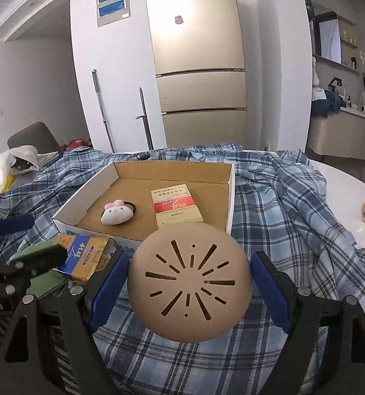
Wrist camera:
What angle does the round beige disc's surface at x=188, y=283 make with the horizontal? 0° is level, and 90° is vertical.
23°
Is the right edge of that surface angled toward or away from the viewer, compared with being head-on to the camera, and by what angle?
0°
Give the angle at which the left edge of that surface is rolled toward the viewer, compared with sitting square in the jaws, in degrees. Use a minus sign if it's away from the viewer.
-1
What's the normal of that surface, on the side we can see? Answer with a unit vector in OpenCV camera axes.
x=-0.03, y=-0.52, z=-0.85
